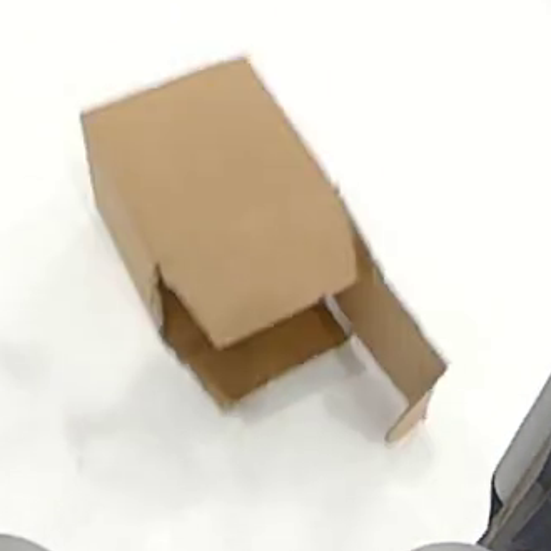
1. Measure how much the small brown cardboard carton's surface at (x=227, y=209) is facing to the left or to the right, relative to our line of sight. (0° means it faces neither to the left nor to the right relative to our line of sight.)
To the right by 1 degree.
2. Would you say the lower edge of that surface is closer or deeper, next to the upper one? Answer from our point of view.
Closer.
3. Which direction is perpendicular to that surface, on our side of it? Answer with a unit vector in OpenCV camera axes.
(0.07, -0.37, -0.93)
